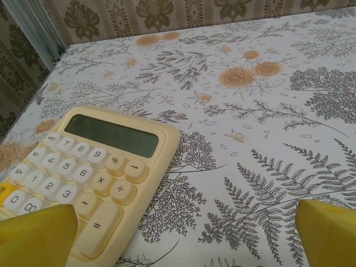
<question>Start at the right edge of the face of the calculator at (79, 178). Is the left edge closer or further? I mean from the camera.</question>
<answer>Further</answer>
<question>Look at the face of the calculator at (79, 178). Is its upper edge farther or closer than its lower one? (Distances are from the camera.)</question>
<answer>Farther</answer>
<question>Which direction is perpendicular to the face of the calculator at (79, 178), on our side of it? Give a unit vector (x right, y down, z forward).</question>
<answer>[-0.12, -0.65, -0.75]</answer>
